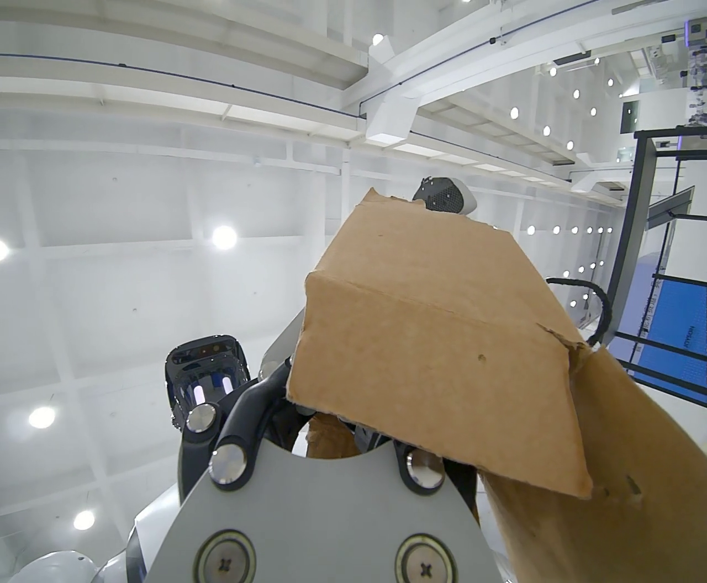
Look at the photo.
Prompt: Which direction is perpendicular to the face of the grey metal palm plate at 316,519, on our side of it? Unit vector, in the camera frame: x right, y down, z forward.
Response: x=0.07, y=-0.66, z=-0.75

